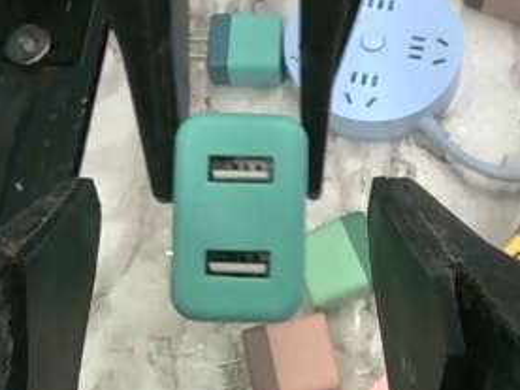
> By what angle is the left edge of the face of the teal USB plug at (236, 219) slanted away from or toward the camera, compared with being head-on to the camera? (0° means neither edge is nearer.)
0 degrees.
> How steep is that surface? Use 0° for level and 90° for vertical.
20 degrees.
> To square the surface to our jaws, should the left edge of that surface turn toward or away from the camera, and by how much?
Turn it 2 degrees away from the camera.
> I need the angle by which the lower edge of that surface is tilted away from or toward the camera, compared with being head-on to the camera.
0 degrees.
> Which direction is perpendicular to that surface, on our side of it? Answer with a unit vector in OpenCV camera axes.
x=0.03, y=-0.03, z=-1.00
